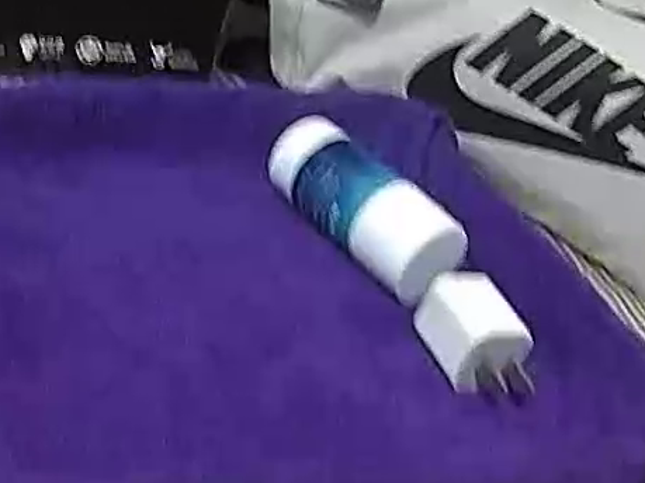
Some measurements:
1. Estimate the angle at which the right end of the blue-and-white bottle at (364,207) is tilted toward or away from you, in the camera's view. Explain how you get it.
Ends: right (448,277); left (276,140)
Axis, left to right (right, down, forward): [0.65, 0.56, -0.51]
Result: 31° toward.
